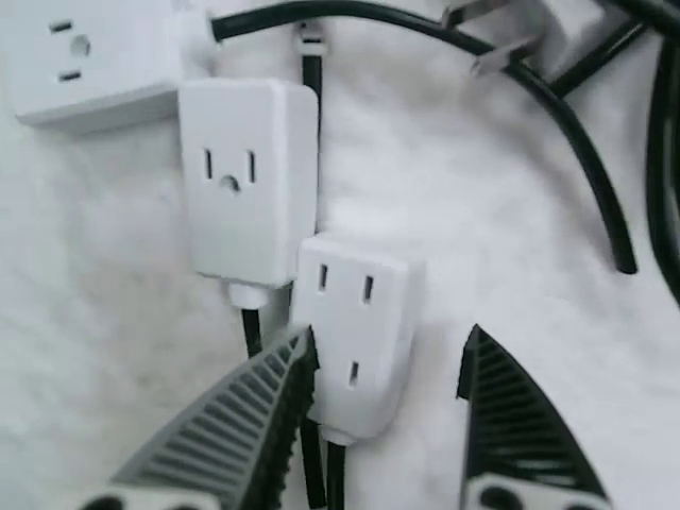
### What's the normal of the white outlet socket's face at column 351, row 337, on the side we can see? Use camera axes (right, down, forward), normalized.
x=-0.36, y=0.18, z=-0.92

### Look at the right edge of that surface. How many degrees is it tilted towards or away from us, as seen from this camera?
21° towards

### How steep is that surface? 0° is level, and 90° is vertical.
8°

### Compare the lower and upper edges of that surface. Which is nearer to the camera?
upper

